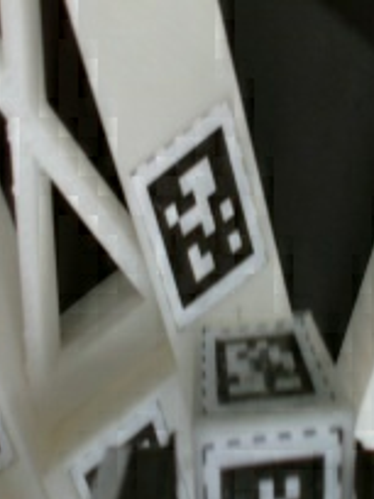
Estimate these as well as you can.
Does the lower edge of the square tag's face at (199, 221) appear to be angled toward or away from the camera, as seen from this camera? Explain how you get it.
Normal (right, down, forward): [-0.09, 0.26, -0.96]
Result: Away.
